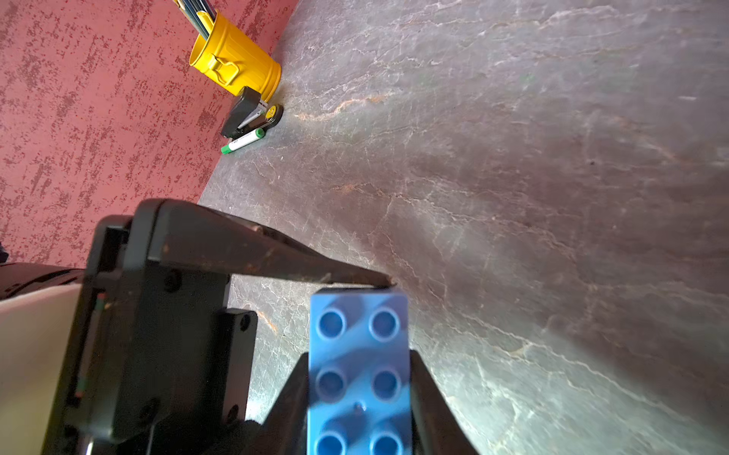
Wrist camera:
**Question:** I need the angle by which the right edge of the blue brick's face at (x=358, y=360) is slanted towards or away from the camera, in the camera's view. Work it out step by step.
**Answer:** Normal (right, down, forward): [-0.01, -0.13, -0.99]
Result: towards the camera by 2°

